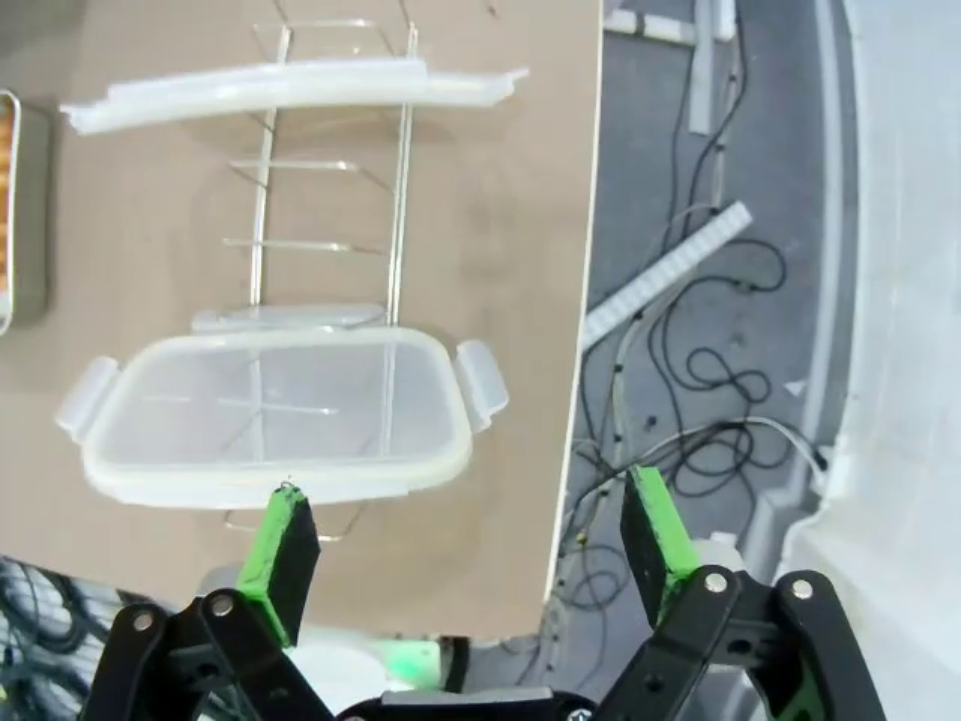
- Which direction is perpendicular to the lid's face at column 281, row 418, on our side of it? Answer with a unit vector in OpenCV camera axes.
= [0.07, -0.90, -0.44]
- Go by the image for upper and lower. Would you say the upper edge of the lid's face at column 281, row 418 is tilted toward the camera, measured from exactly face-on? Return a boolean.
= false
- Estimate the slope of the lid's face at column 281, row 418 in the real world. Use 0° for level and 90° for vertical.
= 75 degrees
